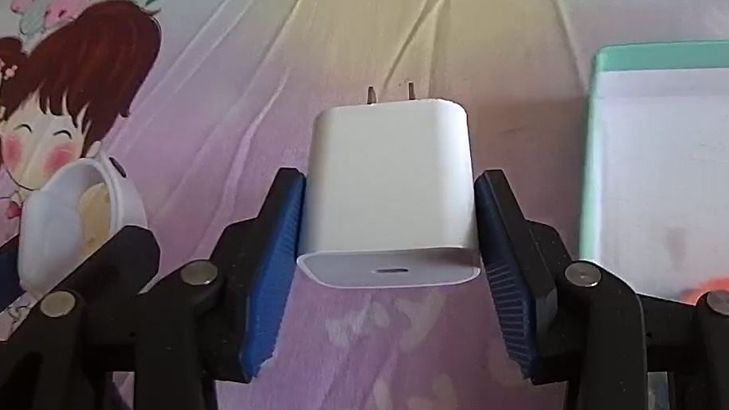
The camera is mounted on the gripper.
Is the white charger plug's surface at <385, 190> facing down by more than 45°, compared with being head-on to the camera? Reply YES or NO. NO
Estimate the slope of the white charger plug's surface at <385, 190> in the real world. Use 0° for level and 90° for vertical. 9°
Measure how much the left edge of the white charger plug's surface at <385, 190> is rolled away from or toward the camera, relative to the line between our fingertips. 5° away from the camera
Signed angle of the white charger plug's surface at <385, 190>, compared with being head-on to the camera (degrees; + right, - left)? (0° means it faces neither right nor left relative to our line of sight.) -5
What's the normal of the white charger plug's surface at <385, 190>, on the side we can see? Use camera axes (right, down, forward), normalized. (-0.12, -0.33, -0.94)
